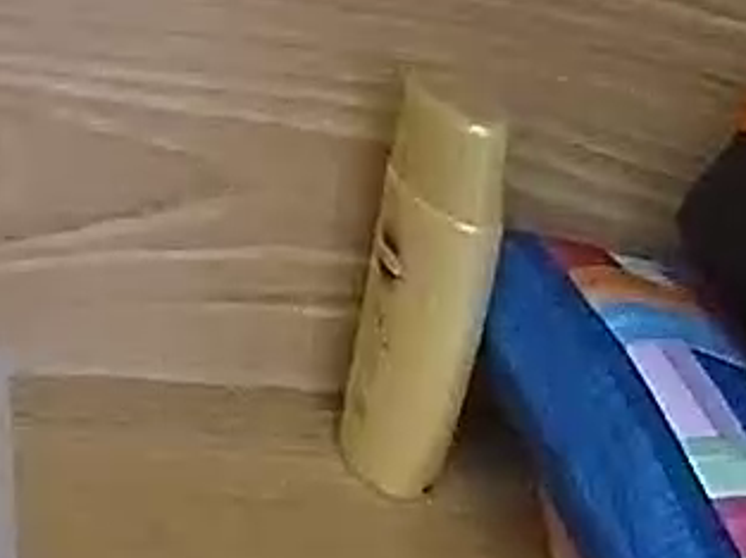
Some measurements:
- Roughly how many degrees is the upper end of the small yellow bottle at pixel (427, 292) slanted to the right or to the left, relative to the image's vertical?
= 11 degrees right.
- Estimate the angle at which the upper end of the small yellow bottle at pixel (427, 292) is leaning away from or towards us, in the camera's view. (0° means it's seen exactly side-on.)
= 23 degrees towards.
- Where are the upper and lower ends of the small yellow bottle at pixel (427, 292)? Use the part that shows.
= (462, 87) and (380, 495)
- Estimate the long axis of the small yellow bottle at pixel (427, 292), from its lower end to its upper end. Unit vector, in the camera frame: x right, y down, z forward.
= (0.20, -0.90, -0.39)
